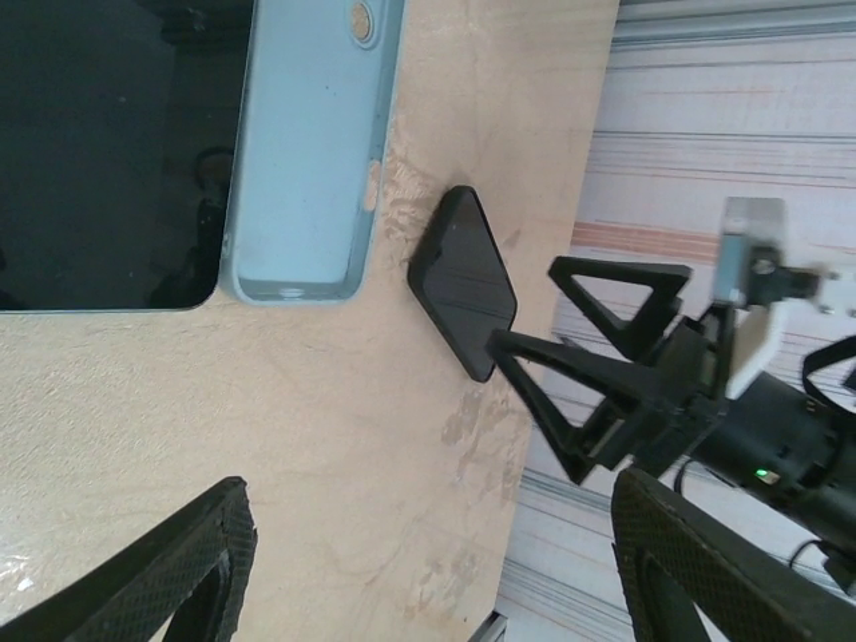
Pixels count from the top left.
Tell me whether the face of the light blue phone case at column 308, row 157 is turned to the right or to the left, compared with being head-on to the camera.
To the right
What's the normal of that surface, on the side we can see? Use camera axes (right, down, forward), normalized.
x=0.85, y=0.20, z=-0.48
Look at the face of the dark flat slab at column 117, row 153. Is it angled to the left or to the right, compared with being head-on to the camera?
To the right
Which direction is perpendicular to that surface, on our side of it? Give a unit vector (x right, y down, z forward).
x=0.84, y=0.21, z=-0.51
